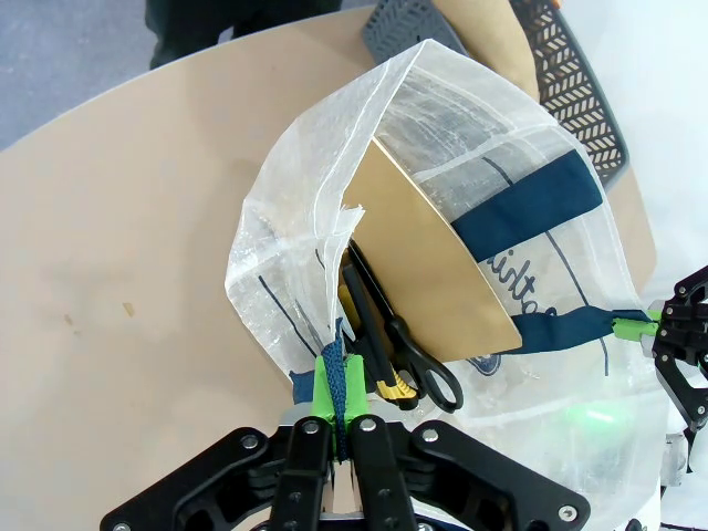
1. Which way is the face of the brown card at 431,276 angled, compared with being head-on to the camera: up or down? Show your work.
Normal (right, down, forward): [-0.52, 0.60, -0.61]
Result: down
